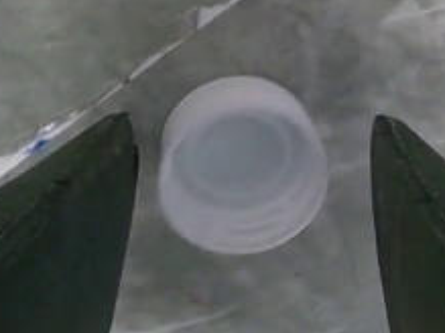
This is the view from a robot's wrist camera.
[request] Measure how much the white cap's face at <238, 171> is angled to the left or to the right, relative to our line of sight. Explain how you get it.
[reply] Normal (right, down, forward): [0.13, 0.44, -0.89]
Result: 10° to the right
